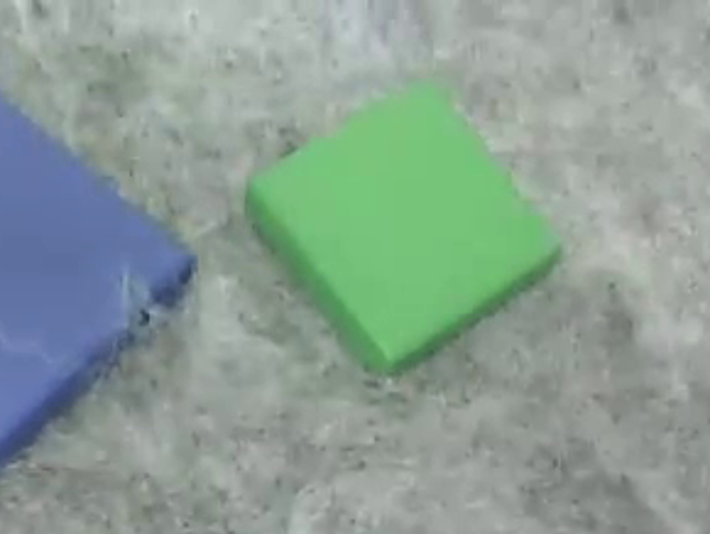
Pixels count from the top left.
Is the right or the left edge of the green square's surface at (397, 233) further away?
the right edge
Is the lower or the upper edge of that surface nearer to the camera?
the lower edge
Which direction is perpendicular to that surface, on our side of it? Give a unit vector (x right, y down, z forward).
x=0.18, y=-0.48, z=-0.86
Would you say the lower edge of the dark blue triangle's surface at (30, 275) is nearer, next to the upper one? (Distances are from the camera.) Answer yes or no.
yes
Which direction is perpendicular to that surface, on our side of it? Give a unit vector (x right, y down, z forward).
x=0.21, y=-0.47, z=-0.86
